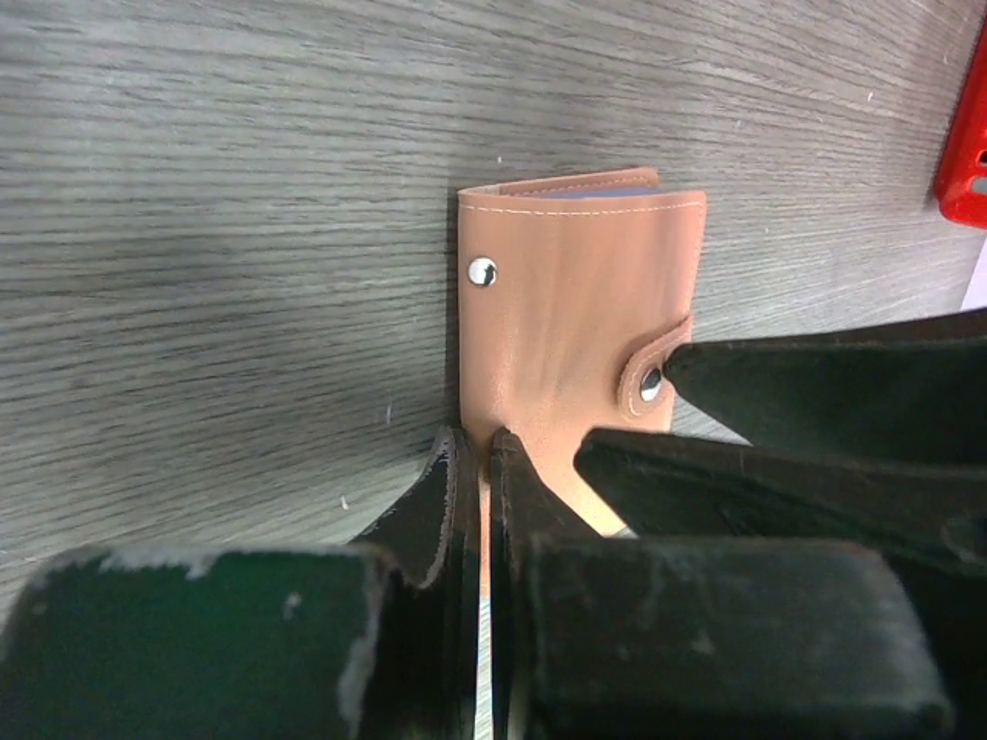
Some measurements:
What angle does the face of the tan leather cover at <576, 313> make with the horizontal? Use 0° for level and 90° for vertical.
8°
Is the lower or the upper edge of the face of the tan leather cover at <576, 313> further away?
Lower
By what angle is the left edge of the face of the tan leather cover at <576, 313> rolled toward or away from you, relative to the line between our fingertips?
Toward by 33°
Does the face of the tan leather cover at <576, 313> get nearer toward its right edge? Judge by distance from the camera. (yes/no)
No
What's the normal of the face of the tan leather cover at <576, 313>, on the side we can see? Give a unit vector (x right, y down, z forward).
x=0.55, y=0.31, z=-0.78
